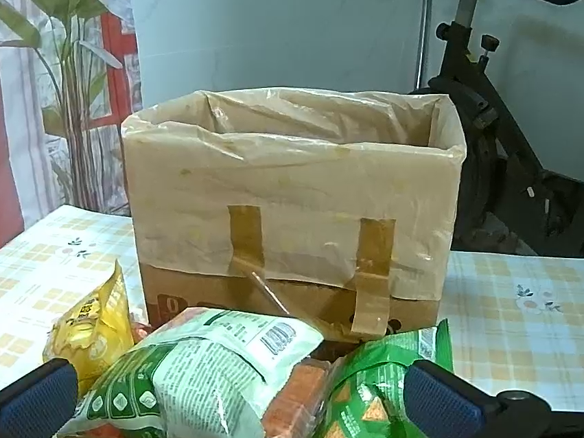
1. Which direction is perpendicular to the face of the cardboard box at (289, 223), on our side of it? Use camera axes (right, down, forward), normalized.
(-0.25, 0.42, -0.87)
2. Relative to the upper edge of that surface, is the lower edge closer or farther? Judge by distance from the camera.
farther
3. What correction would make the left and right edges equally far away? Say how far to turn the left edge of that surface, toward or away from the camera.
turn it toward the camera by 17°
